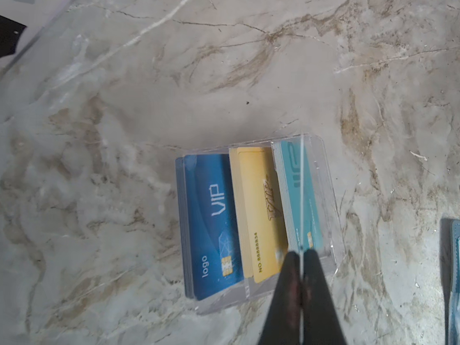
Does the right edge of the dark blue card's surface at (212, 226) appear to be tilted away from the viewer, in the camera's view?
yes
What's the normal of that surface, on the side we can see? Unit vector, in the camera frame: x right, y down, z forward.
(0.56, -0.16, -0.81)
